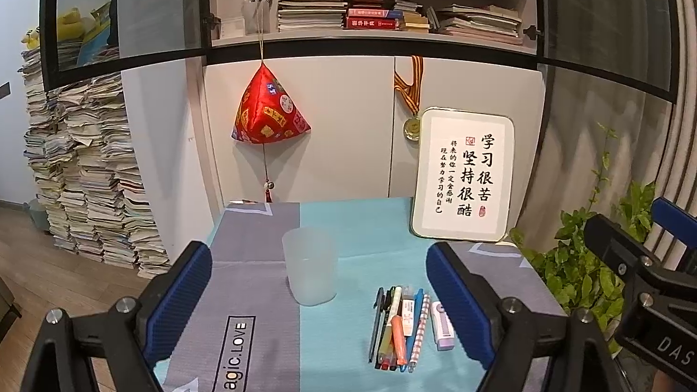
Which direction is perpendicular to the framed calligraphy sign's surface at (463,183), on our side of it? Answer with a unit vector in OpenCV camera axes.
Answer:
(-0.19, 0.07, -0.98)
